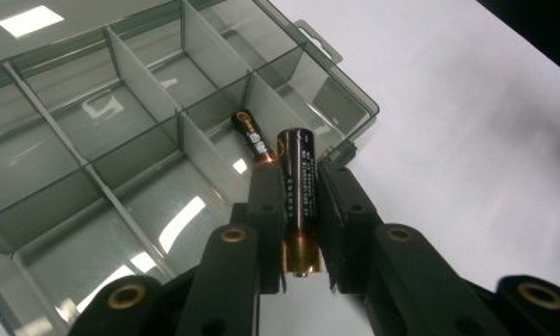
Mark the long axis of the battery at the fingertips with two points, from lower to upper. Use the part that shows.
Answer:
column 302, row 276 and column 297, row 128
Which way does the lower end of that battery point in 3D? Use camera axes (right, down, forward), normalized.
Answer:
(0.03, 1.00, -0.05)
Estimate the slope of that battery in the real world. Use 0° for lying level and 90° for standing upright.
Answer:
19 deg.
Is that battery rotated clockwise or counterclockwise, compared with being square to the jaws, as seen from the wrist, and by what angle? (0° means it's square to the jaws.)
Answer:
2 deg counterclockwise.
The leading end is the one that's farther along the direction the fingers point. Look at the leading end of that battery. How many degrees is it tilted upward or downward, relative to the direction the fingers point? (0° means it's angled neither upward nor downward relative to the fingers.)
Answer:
69 deg upward.
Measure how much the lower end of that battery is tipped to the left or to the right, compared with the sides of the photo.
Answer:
2 deg to the right.
